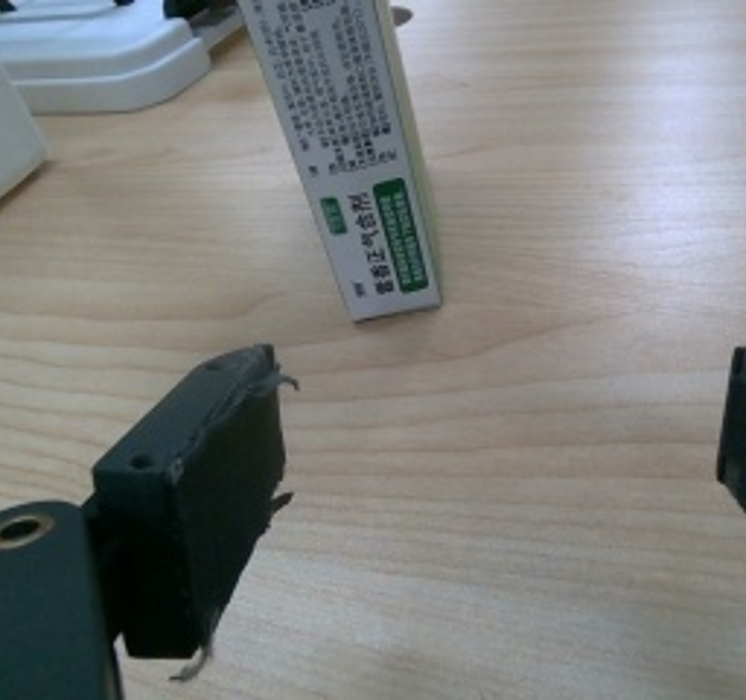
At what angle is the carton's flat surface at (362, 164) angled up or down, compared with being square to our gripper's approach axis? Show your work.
Normal (right, down, forward): (0.02, 0.63, -0.78)
Fingers: (0.11, -0.31, 0.94)
Result: down by 21°
